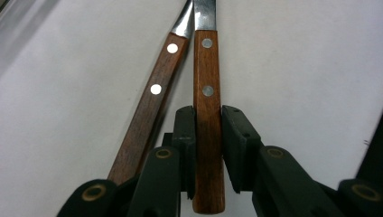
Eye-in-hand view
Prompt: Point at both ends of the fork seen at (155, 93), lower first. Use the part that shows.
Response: (118, 184) and (193, 1)

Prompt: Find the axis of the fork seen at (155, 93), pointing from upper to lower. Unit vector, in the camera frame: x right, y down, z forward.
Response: [-0.34, 0.92, -0.19]

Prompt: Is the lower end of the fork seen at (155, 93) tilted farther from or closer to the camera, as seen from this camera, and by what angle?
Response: closer to the camera by 14 deg

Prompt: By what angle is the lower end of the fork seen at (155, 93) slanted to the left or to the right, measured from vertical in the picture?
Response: to the left by 22 deg

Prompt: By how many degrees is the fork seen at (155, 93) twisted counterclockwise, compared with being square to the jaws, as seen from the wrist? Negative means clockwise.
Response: -22

